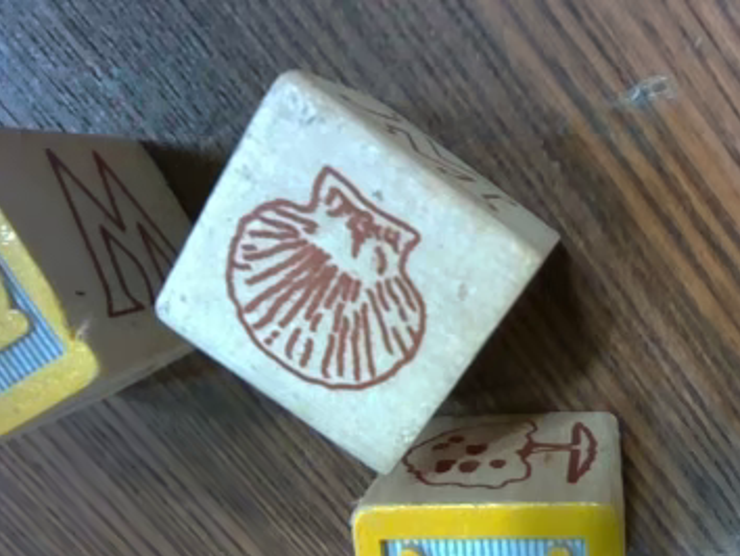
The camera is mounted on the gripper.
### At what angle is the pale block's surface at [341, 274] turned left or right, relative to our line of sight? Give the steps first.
Normal (right, down, forward): x=-0.32, y=0.13, z=-0.94
Result: 21° left.

